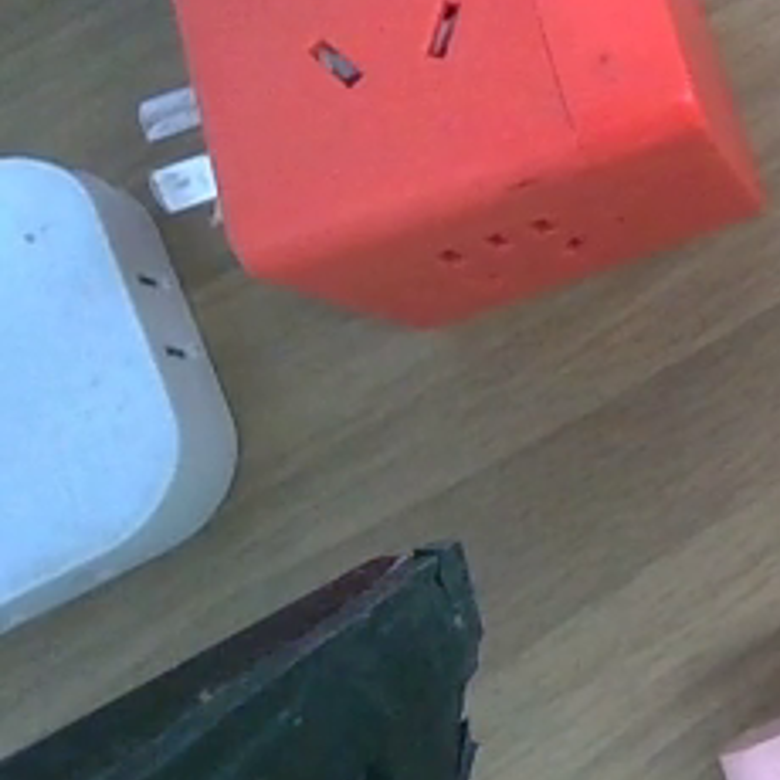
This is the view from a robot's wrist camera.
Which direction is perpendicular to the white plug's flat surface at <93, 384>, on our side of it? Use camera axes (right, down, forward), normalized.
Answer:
(-0.34, -0.11, -0.93)
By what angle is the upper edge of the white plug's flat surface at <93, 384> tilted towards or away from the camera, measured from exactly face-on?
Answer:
Away by 8°
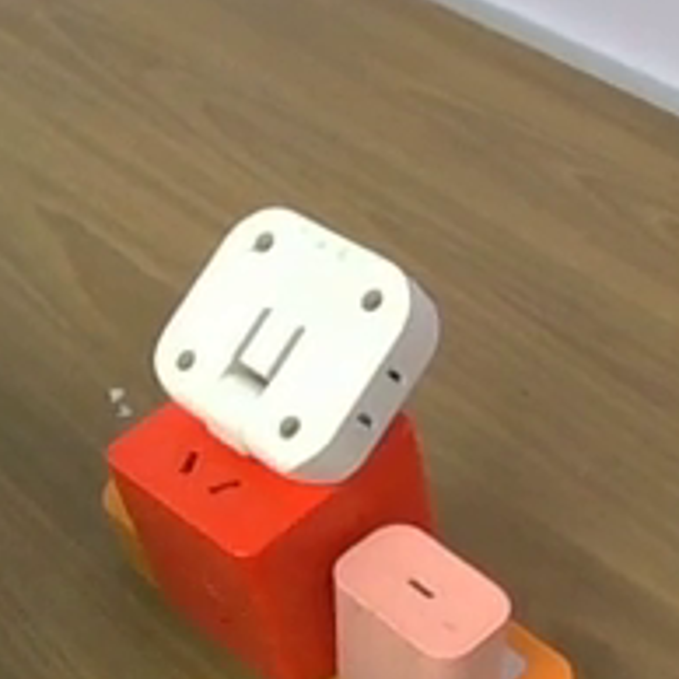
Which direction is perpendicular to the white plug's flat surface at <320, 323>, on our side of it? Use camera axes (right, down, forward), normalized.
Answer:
(-0.50, -0.40, -0.77)
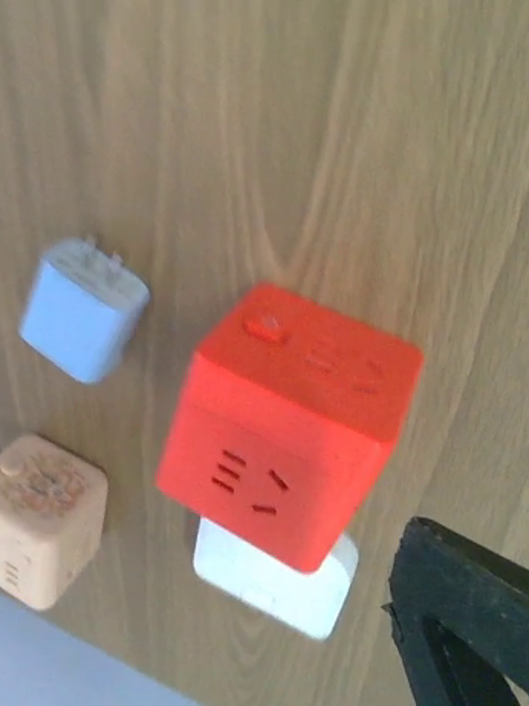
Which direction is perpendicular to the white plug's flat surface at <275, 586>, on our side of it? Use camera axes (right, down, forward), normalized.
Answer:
(-0.33, 0.43, -0.84)
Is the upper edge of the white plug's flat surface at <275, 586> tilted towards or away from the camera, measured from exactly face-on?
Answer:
Towards
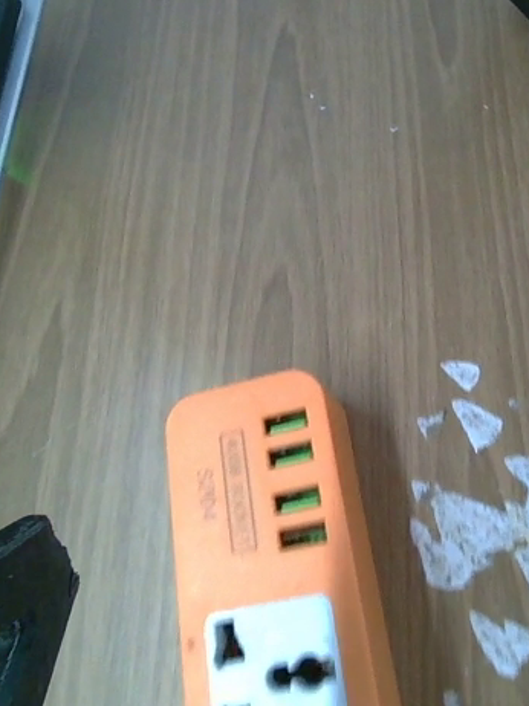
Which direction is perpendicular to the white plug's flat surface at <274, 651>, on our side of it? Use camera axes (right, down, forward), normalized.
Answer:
(-0.31, -0.33, -0.89)
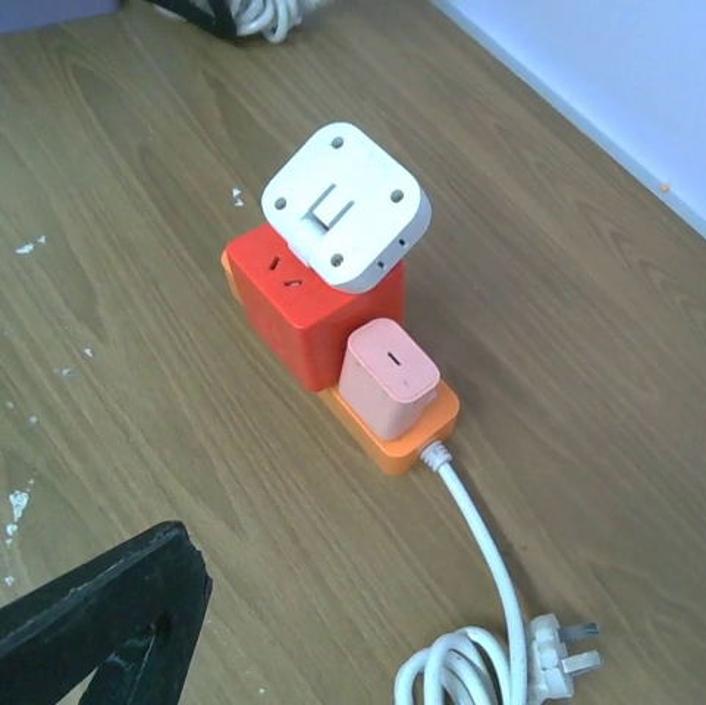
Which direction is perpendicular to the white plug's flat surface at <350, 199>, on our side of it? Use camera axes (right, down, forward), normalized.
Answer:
(-0.42, -0.19, -0.89)
